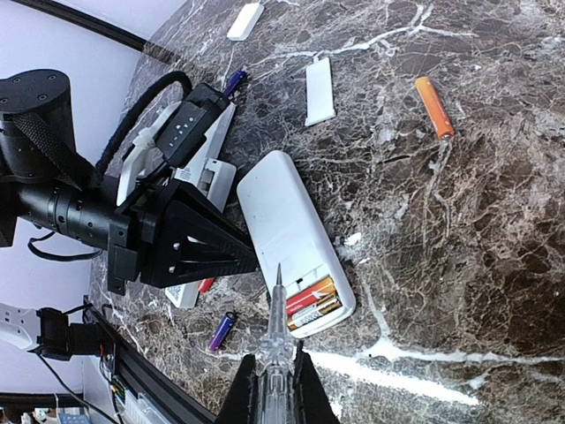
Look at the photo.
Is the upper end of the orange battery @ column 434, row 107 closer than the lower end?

no

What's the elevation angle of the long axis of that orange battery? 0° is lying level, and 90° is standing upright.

0°

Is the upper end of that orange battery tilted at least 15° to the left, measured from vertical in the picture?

yes

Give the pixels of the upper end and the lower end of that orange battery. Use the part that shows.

column 420, row 77 and column 447, row 137

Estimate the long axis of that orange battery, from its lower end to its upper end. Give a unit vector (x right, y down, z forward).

x=-0.11, y=-0.93, z=0.34

